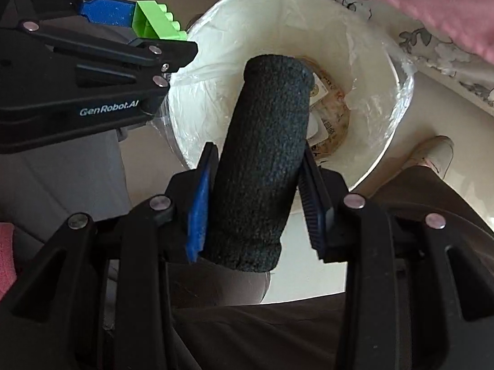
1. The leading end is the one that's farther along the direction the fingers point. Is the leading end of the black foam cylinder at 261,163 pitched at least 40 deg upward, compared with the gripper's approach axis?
yes
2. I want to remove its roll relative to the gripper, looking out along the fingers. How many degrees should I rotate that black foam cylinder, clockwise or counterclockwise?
turn it CCW by 17 deg
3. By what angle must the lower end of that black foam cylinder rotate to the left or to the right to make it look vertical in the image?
turn it right by 14 deg
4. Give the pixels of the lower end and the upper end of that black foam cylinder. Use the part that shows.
234,269 and 285,56
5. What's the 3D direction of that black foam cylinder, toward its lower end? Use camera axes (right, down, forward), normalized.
x=-0.24, y=0.97, z=-0.05
